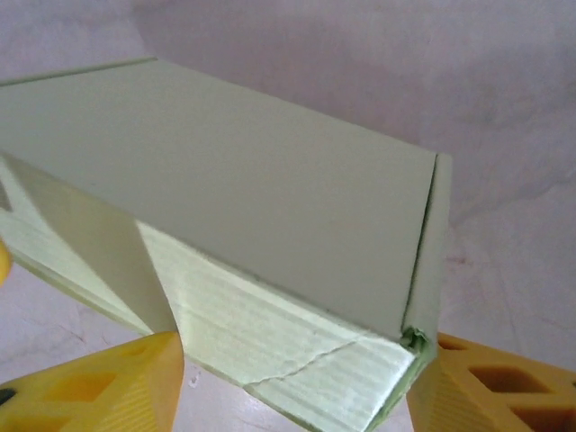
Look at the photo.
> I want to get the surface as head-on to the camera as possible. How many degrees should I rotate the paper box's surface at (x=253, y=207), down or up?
Turn it down by 56 degrees
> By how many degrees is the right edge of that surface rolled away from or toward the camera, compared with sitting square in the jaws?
Away by 12 degrees
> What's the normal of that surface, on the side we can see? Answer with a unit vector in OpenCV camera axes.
[0.21, -0.81, -0.55]
